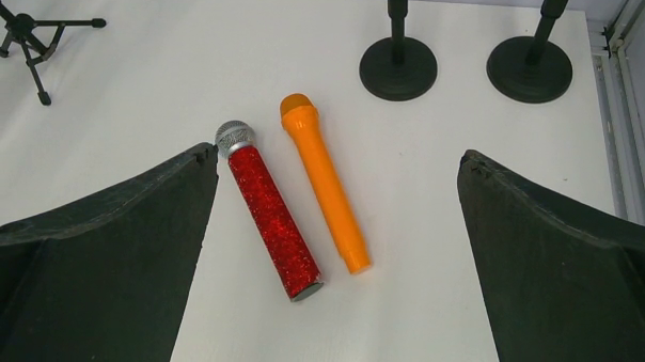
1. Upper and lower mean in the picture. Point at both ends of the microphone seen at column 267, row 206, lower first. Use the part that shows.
column 310, row 294 and column 226, row 122
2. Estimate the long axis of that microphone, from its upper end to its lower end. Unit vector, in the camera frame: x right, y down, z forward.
(0.47, 0.79, -0.40)
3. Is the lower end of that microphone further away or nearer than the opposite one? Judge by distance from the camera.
nearer
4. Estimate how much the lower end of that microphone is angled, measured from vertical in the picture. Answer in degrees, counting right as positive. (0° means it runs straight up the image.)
26
